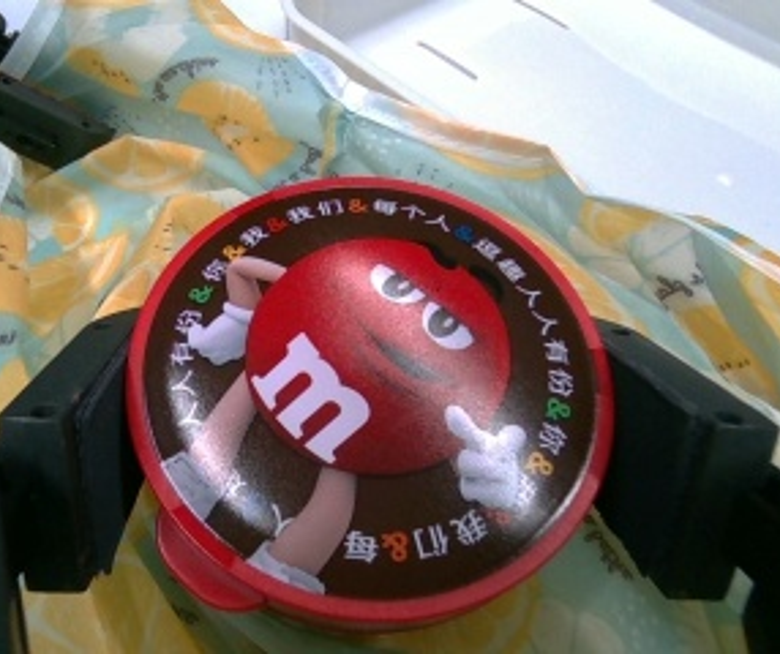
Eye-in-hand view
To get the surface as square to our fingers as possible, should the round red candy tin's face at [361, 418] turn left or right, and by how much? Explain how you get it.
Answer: Normal (right, down, forward): (0.13, -0.47, -0.87)
Fingers: (-0.15, -0.30, 0.94)
Result: Turn it right by 1°.
